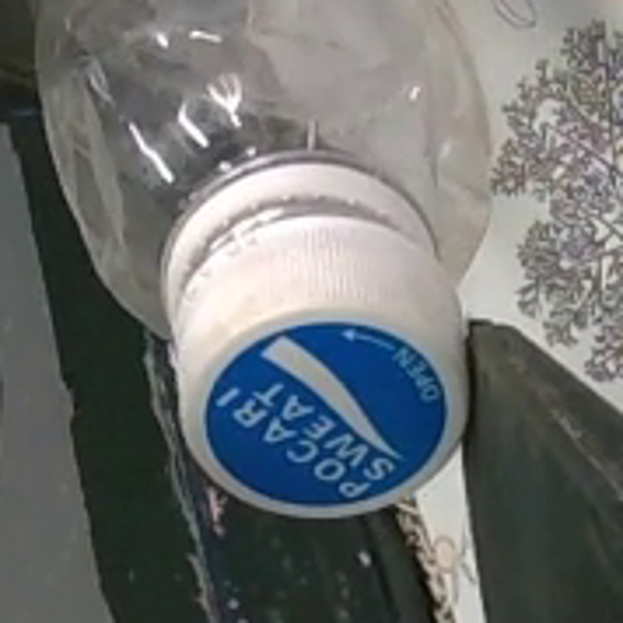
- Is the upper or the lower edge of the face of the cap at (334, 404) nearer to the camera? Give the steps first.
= Normal (right, down, forward): x=0.10, y=0.56, z=-0.83
Result: the upper edge
